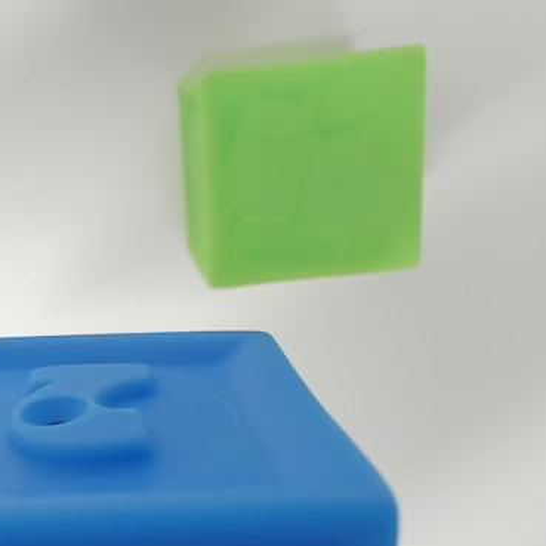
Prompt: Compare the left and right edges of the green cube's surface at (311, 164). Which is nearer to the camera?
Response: the left edge

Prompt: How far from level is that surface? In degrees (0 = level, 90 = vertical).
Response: 1°

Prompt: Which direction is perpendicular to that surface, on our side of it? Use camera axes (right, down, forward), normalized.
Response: [0.20, 0.21, -0.96]

